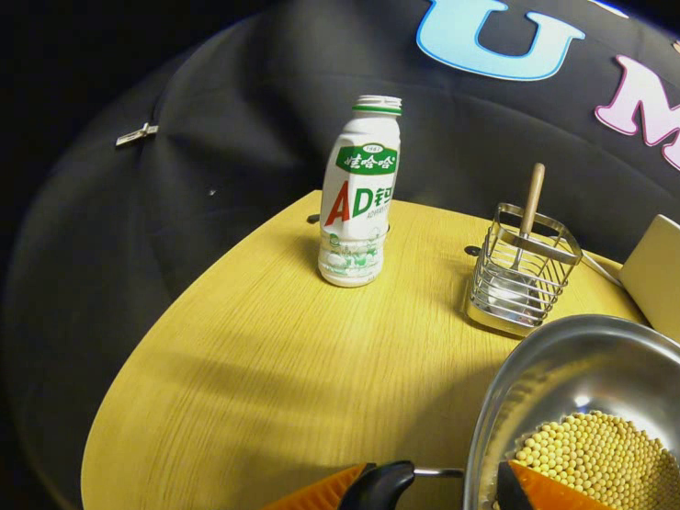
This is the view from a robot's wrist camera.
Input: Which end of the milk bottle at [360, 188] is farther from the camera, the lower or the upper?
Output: Lower
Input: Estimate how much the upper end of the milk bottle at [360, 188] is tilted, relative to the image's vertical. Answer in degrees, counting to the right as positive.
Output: 12
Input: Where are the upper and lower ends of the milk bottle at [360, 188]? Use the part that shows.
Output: [386, 95] and [346, 287]
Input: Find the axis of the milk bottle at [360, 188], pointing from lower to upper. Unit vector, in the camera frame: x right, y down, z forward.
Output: [0.07, -0.92, -0.38]
